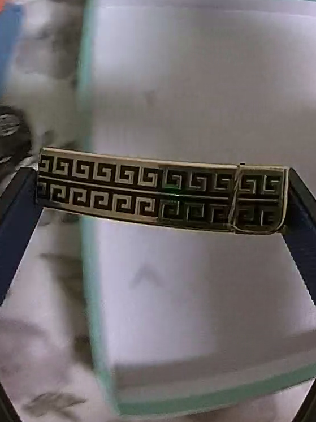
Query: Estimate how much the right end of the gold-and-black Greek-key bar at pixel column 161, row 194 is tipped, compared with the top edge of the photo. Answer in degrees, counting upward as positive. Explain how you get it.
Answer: Ends: right column 286, row 203; left column 36, row 174
Result: -7
